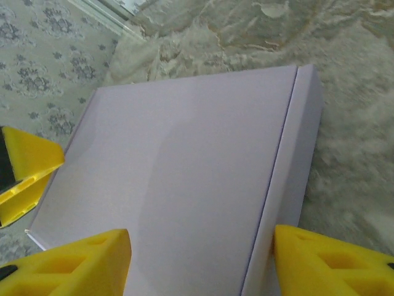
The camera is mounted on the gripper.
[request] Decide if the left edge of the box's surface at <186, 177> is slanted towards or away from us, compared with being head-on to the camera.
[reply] away from us
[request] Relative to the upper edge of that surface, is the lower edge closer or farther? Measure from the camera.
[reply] closer
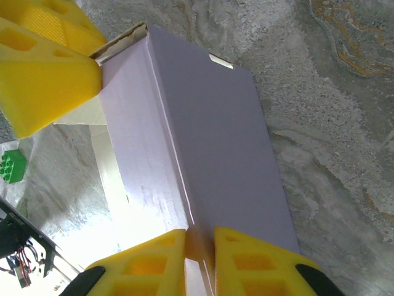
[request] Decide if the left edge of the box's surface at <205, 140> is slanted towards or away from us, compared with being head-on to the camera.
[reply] towards us
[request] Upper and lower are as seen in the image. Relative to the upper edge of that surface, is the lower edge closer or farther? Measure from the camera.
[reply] closer
